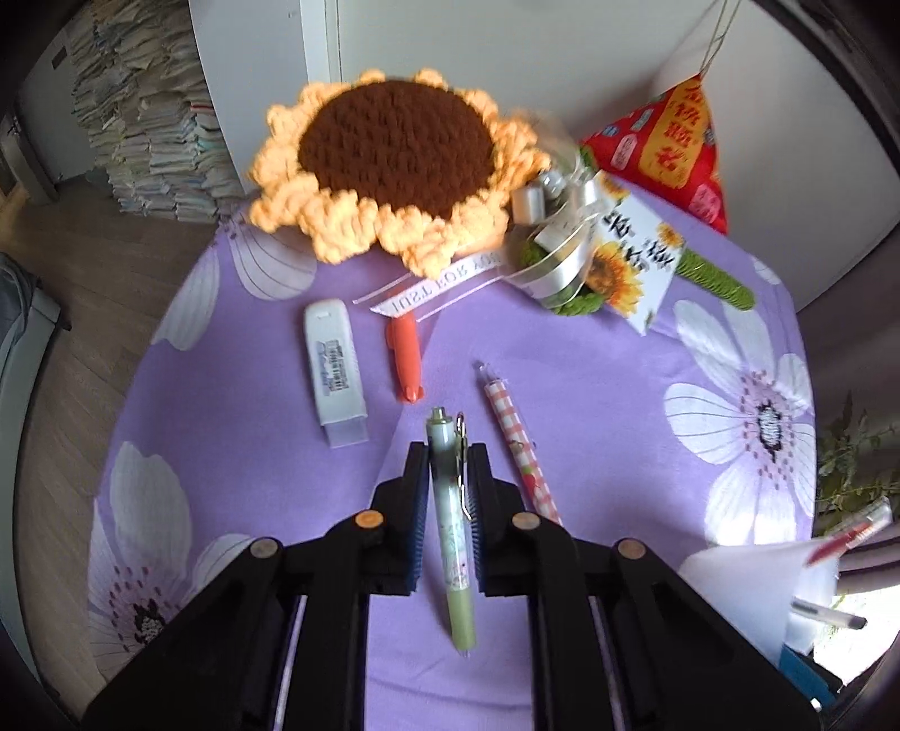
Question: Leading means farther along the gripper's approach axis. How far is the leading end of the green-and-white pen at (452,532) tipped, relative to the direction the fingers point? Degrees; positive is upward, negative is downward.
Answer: 75

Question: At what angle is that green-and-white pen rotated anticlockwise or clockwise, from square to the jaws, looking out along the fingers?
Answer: Anticlockwise by 5 deg

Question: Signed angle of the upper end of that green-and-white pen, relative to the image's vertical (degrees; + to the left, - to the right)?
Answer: 6

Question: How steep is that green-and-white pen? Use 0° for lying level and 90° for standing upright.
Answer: 22 deg

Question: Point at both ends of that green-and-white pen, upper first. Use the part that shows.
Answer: (440,407) and (465,654)

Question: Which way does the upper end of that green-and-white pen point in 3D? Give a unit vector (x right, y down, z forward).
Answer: [-0.08, -1.00, 0.00]

